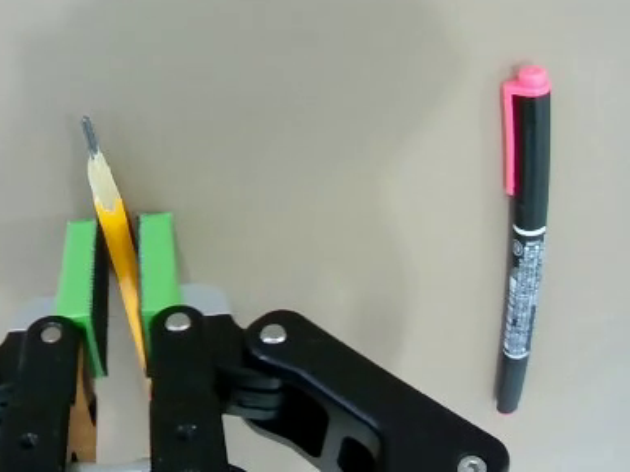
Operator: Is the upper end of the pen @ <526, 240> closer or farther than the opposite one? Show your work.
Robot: Ends: upper <523, 67>; lower <507, 412>
Axis, lower to upper (right, down, forward): x=-0.15, y=-0.83, z=-0.53
Result: Closer.
